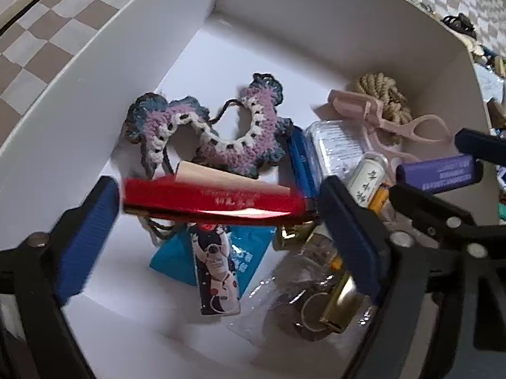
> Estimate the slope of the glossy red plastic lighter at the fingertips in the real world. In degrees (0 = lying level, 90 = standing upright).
2°.
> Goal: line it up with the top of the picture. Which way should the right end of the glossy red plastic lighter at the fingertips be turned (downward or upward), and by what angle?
Turn it 6° up.
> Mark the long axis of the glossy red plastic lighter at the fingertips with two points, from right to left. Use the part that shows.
312,212 and 122,192
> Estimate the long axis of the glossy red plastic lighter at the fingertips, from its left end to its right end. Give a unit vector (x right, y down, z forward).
[0.97, 0.10, 0.22]
